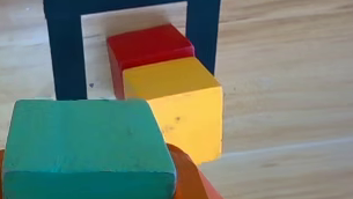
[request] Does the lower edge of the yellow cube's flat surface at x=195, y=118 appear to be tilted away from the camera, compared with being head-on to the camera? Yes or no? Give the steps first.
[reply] Normal (right, down, forward): [0.31, 0.42, -0.86]
Result: Yes
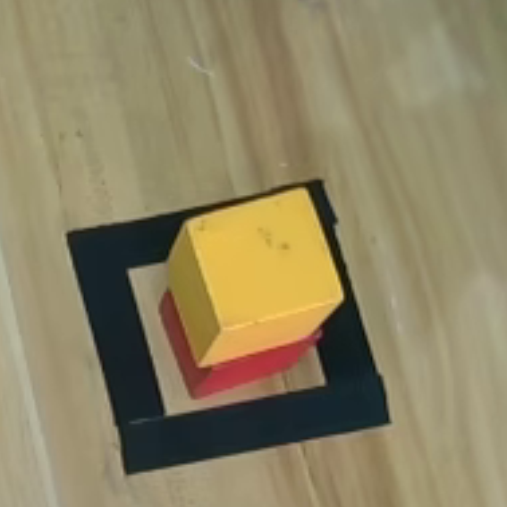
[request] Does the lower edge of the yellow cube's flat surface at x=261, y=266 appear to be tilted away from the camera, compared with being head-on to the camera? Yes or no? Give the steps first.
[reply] Normal (right, down, forward): [0.20, -0.41, -0.89]
Result: No
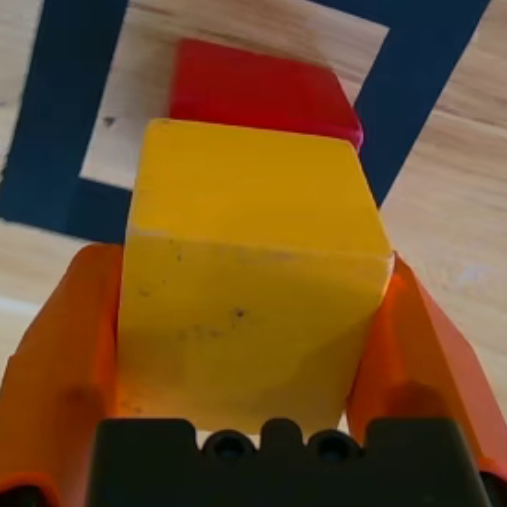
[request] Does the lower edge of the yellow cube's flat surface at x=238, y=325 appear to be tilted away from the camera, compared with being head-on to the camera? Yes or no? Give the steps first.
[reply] Normal (right, down, forward): [0.05, 0.57, -0.82]
Result: Yes
